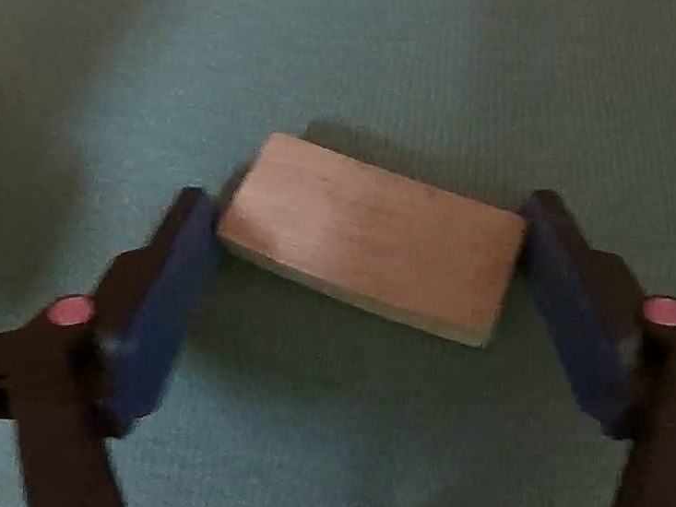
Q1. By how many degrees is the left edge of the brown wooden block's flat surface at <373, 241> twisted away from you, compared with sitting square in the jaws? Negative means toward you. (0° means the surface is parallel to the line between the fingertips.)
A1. 2

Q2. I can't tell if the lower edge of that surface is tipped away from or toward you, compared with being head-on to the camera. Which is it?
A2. toward

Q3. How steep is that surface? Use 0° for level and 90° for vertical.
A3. 4 deg

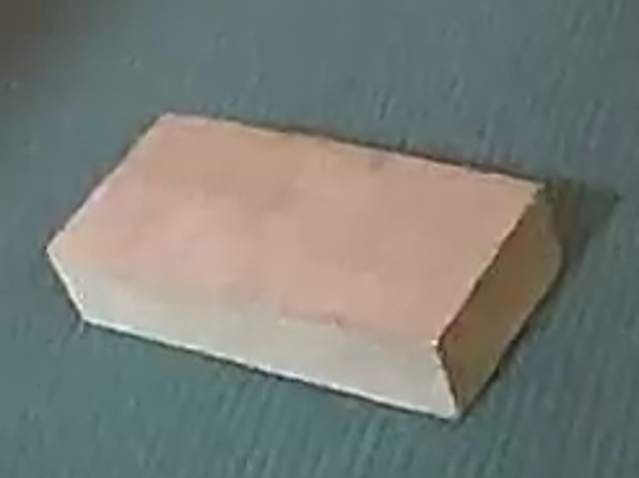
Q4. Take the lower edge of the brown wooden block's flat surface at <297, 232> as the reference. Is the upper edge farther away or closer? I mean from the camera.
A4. farther away

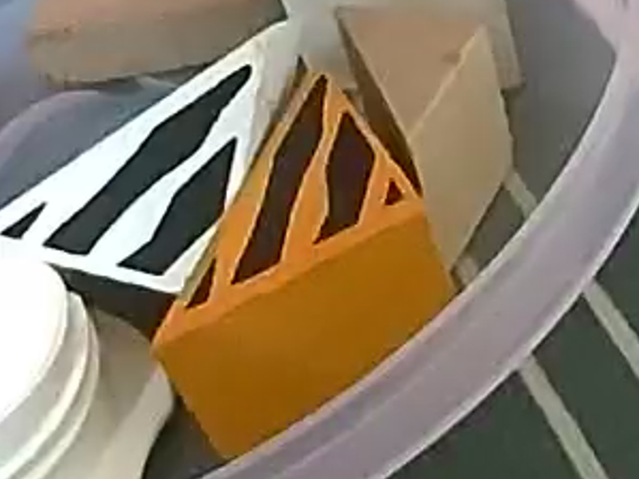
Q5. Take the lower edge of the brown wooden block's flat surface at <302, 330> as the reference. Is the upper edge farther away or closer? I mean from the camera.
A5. closer

